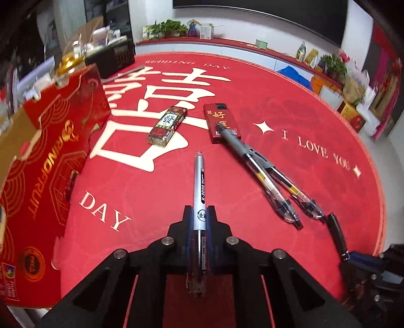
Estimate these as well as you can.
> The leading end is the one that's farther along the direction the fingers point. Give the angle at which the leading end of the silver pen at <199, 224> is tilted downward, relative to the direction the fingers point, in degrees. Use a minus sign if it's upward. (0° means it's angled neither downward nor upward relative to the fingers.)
-42
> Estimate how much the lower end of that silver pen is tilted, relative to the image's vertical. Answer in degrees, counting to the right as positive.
-1
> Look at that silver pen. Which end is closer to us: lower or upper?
The lower end.
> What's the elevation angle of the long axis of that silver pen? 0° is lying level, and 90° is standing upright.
0°.
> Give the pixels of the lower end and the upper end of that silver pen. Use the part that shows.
<198, 294> and <199, 151>
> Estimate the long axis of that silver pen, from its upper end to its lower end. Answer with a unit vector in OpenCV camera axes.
(0.00, 0.81, -0.58)
